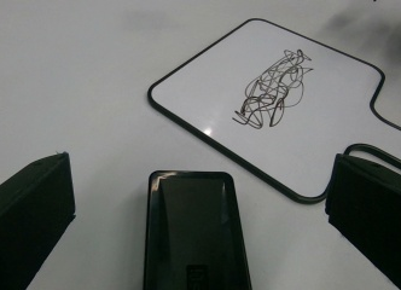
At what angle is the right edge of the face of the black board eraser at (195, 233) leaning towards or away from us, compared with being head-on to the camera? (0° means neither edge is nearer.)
Away from us by 5 degrees
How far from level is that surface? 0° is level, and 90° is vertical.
2 degrees
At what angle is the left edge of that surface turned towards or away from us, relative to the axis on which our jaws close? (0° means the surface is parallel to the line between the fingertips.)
Towards us by 2 degrees
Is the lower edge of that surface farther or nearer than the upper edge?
Nearer
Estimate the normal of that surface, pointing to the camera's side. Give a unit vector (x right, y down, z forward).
(0.10, -0.61, -0.79)
